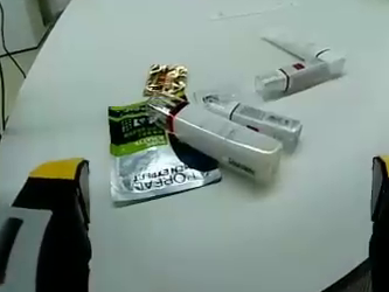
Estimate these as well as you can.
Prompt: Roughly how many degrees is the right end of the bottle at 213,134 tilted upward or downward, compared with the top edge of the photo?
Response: 28° downward

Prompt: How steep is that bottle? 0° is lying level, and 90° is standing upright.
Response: 0°

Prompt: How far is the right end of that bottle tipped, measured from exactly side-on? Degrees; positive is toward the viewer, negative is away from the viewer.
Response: 27

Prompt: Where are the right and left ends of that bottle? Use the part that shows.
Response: 279,166 and 150,98

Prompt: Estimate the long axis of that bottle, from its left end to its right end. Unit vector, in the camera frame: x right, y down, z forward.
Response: x=0.76, y=0.46, z=-0.46

